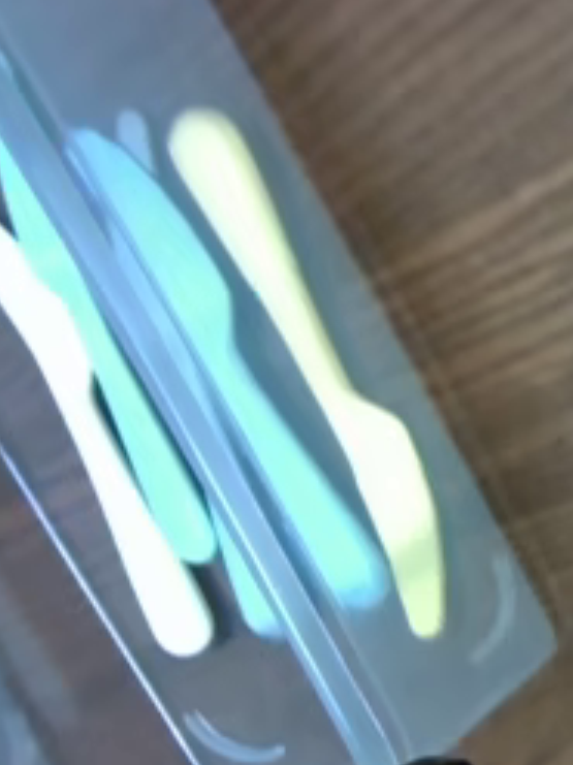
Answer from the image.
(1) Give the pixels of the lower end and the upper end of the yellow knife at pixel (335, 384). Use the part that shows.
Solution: (465, 621) and (184, 111)
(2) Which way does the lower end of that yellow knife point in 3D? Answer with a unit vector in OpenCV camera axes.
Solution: [0.41, 0.89, -0.17]
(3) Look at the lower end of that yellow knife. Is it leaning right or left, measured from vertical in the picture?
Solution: right
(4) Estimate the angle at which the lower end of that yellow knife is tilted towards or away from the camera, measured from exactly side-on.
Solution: towards the camera by 10°
